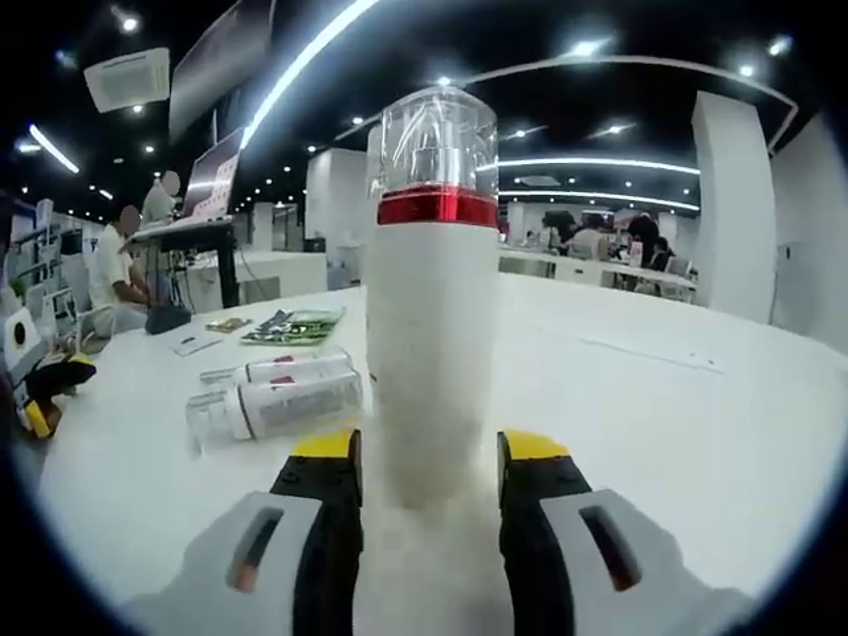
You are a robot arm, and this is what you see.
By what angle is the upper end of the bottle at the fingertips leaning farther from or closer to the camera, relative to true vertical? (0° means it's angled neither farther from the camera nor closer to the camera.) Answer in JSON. {"direction": "farther", "degrees": 5}
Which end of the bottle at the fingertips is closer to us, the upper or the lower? The upper end.
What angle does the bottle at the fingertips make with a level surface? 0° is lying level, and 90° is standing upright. 85 deg.
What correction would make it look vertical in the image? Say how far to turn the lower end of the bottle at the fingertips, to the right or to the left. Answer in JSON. {"turn": "right", "degrees": 2}
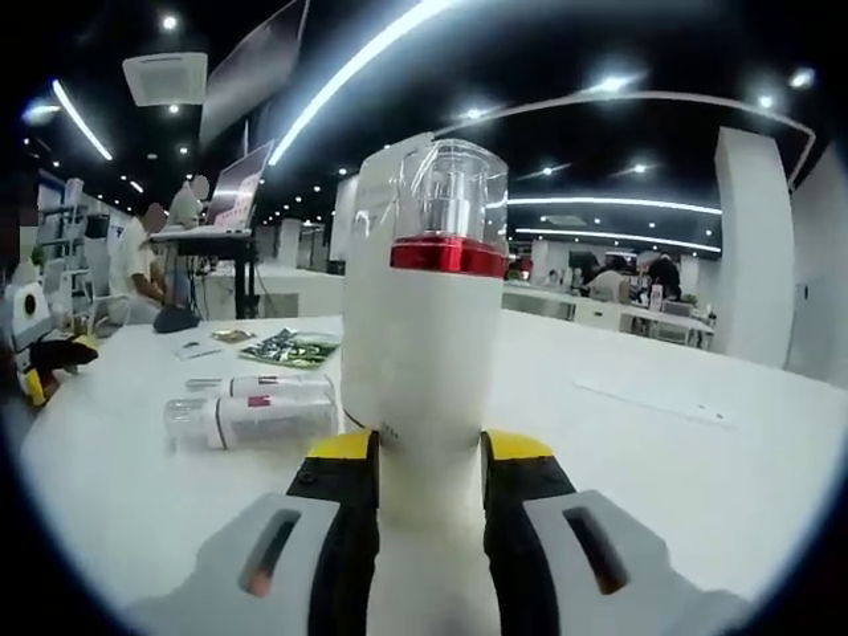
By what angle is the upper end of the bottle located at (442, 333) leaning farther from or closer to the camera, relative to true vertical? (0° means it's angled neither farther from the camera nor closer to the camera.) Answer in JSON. {"direction": "farther", "degrees": 4}
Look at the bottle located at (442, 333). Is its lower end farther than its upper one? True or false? True.
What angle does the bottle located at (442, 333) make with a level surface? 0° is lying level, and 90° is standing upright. 86 deg.
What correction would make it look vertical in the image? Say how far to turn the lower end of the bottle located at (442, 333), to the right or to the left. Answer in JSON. {"turn": "right", "degrees": 7}
